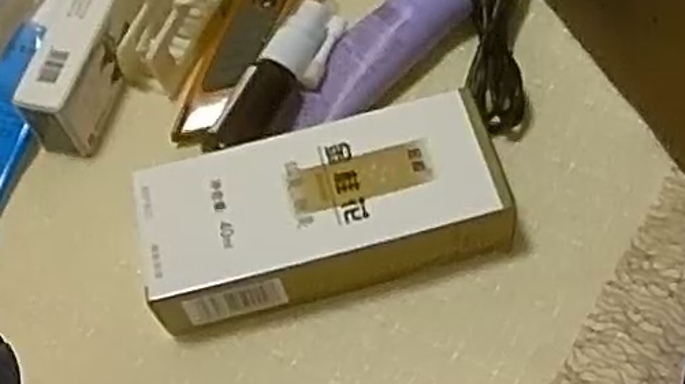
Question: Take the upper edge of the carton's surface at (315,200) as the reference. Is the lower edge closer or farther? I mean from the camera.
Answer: closer

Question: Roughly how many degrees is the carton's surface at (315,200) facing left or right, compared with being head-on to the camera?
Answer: left by 8 degrees

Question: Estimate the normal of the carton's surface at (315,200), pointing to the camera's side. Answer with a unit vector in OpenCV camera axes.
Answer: (-0.10, -0.47, -0.88)

